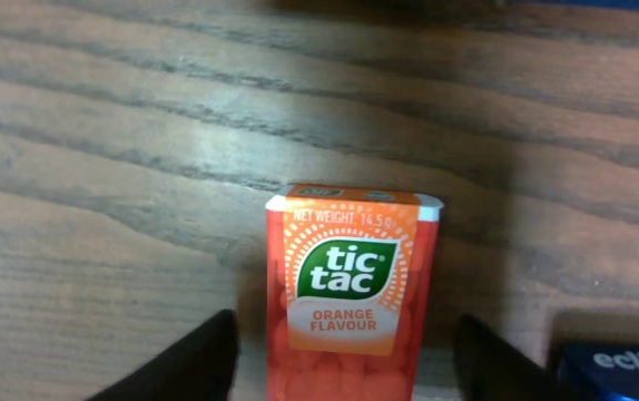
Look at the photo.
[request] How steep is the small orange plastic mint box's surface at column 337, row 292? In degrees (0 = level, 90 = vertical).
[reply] 2°
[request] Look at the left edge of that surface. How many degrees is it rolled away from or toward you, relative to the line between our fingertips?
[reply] 3° toward me
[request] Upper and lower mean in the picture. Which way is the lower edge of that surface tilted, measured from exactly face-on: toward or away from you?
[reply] away from me
